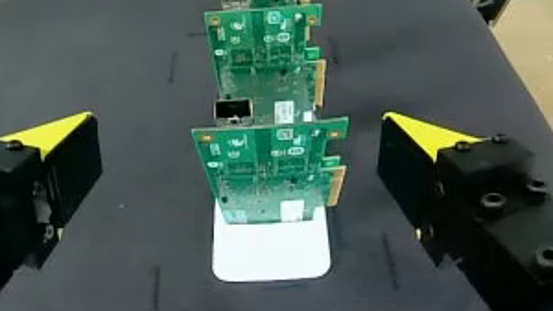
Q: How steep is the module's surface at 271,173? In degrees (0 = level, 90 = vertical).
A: 90 deg.
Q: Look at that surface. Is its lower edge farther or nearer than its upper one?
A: Farther.
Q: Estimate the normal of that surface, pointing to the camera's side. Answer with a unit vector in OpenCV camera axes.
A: [0.04, 0.87, -0.50]
